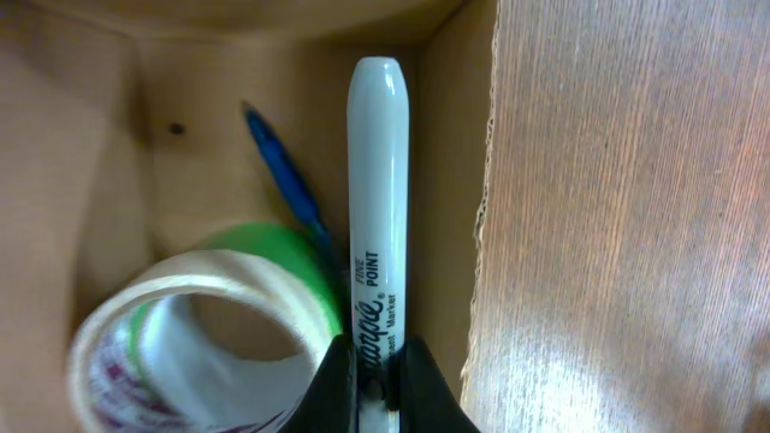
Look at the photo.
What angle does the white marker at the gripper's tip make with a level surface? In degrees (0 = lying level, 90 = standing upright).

4 deg

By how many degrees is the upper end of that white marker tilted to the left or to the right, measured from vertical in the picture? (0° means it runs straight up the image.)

To the right by 1 deg

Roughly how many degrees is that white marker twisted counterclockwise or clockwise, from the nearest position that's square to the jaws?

0 deg

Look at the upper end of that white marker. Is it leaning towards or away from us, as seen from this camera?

Towards us

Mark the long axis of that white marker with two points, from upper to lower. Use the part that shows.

(380, 58) and (376, 432)

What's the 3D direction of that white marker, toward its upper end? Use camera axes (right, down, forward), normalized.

x=0.01, y=-0.98, z=-0.20

